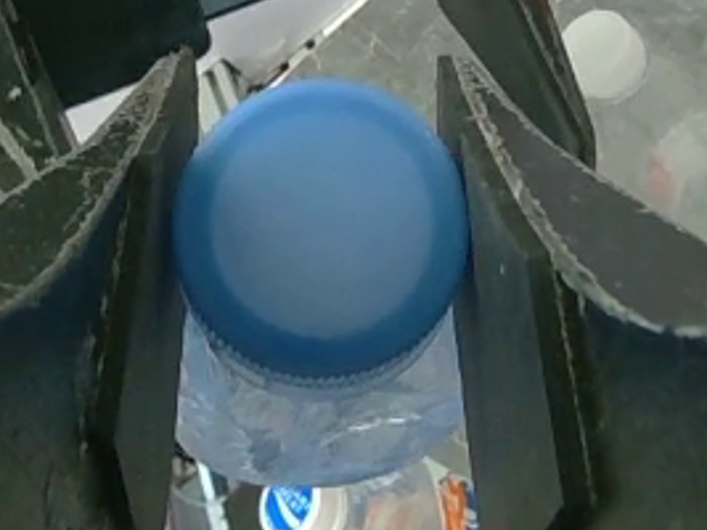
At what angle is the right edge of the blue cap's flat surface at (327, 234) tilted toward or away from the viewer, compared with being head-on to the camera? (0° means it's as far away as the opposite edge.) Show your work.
Normal (right, down, forward): [0.05, -0.14, -0.99]
Result: Away by 1 degree
